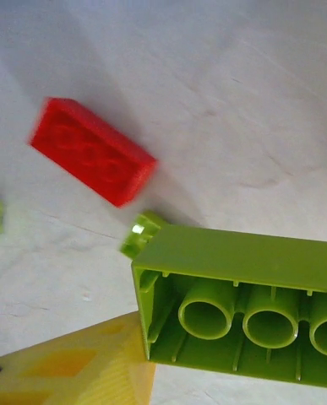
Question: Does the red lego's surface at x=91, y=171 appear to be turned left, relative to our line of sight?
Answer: Yes.

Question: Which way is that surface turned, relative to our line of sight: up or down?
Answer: Down.

